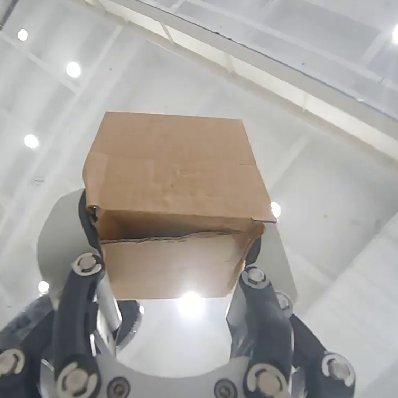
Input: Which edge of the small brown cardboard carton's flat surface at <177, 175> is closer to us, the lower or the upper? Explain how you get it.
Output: Normal (right, down, forward): [0.15, -0.66, -0.74]
Result: lower
